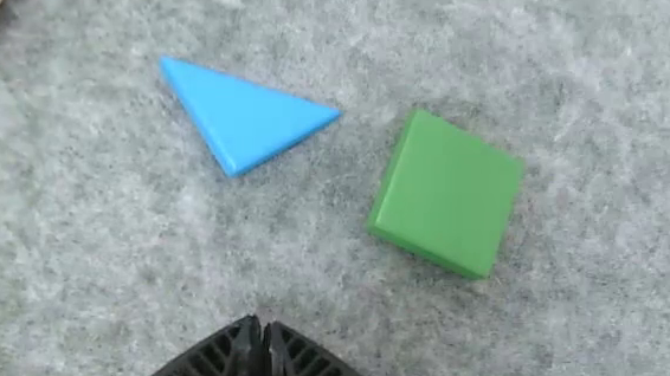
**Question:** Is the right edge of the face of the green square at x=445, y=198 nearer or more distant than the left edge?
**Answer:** More distant

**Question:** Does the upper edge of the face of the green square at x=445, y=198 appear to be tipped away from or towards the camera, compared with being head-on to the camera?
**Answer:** Away

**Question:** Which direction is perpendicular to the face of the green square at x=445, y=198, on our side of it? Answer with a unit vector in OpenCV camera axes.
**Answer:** x=0.27, y=-0.22, z=-0.94

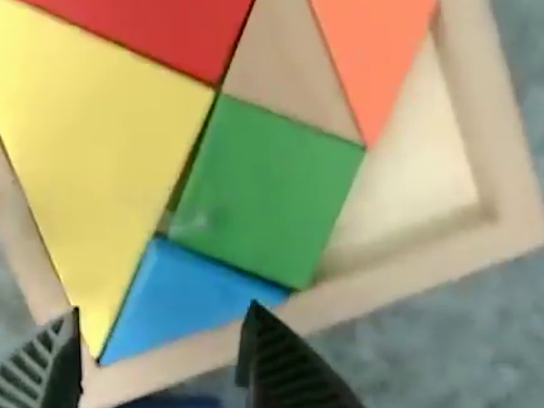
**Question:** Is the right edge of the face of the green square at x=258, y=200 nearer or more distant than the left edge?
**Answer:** More distant

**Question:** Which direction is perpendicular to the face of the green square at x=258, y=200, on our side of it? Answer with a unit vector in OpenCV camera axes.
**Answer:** x=0.19, y=0.12, z=-0.97

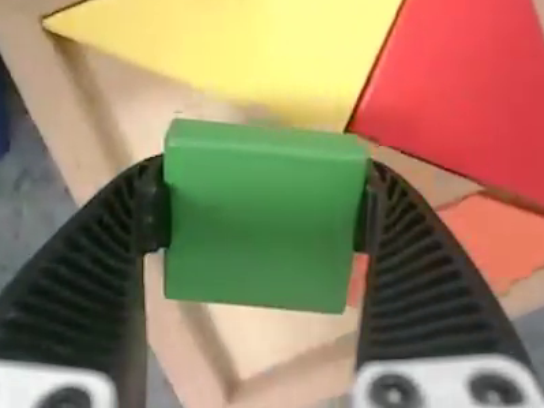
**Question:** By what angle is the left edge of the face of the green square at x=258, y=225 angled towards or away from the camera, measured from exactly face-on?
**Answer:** Away by 5 degrees

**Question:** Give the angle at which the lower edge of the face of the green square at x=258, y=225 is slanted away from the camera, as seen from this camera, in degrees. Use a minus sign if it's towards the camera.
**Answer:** 32

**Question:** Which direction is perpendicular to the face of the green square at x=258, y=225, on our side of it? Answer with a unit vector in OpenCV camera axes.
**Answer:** x=-0.05, y=0.50, z=-0.86

